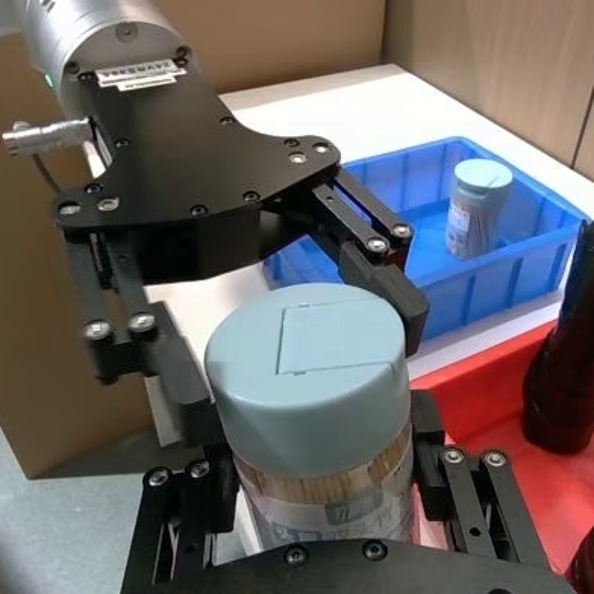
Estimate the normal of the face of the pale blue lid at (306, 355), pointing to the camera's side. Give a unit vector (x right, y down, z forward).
(-0.17, -0.81, -0.56)
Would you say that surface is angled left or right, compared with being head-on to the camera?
left
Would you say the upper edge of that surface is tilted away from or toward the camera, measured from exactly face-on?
away
